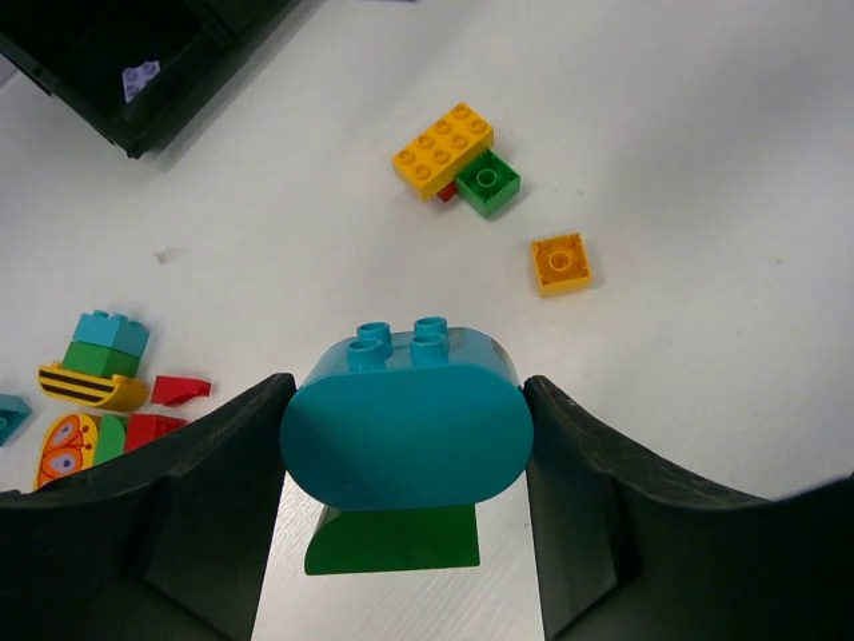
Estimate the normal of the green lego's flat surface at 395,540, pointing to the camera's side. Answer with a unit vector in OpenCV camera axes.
(-0.10, 0.02, -1.00)
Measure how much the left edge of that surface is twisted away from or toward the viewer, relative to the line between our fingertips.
6° away
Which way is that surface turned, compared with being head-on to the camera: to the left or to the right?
Left
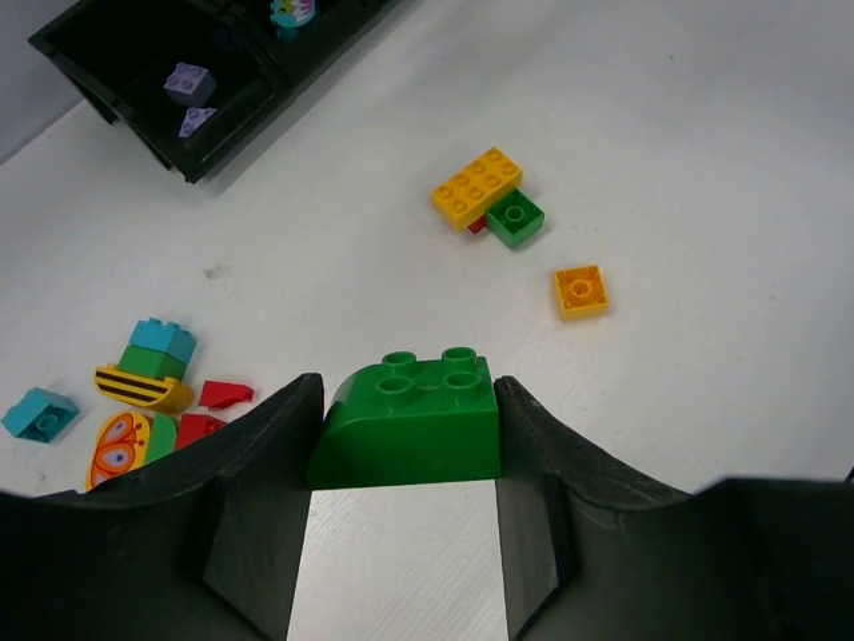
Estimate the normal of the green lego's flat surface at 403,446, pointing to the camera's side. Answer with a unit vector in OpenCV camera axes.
(-0.02, 0.27, -0.96)
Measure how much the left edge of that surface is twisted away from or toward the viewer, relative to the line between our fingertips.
1° away
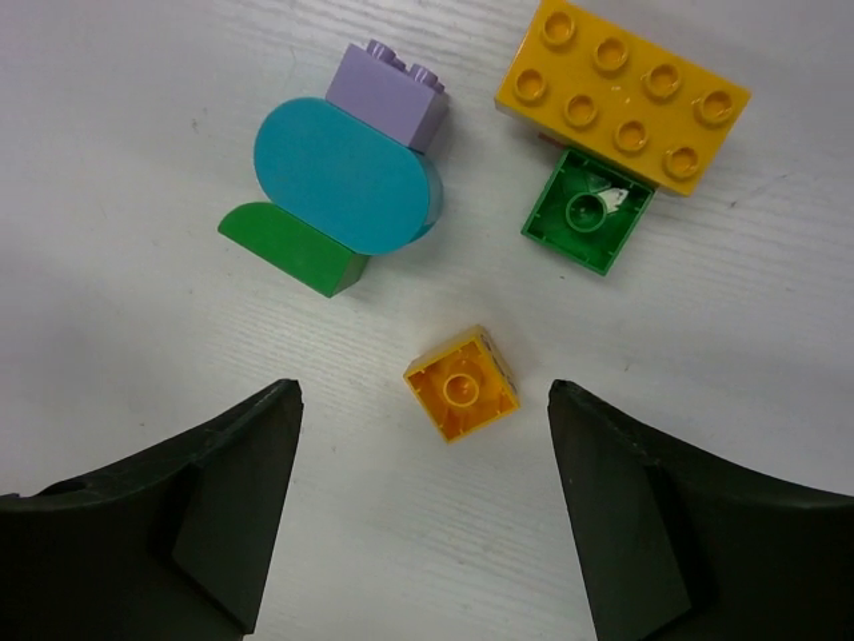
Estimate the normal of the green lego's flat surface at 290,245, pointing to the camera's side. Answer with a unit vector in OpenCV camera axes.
(-0.15, 0.21, -0.97)
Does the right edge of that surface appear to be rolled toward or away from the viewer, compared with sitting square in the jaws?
Toward
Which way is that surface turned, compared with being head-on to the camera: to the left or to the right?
Left
